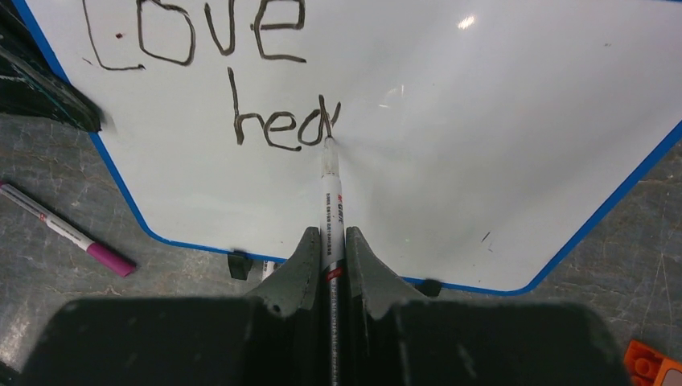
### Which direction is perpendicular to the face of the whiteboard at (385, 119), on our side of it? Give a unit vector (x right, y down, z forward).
(-0.13, 0.72, -0.68)

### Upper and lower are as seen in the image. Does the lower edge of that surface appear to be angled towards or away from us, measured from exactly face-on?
Away.

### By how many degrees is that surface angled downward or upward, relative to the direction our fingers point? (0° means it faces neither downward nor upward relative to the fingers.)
4° up.

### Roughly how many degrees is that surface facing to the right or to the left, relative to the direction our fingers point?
8° left.

